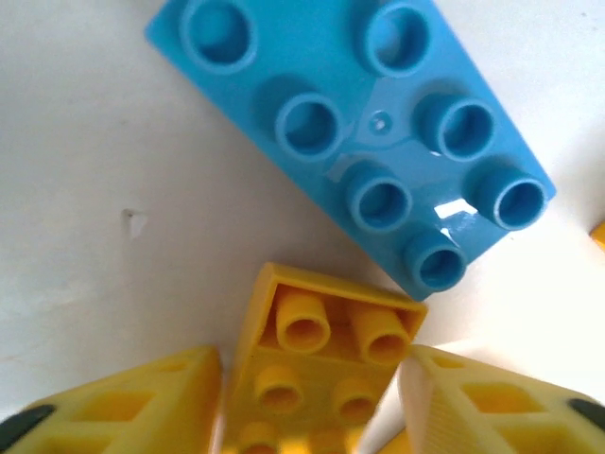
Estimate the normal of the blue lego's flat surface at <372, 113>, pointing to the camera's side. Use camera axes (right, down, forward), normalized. (0.12, 0.39, -0.91)
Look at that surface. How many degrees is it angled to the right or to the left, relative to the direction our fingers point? 7° right
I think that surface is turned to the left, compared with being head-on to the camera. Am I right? no
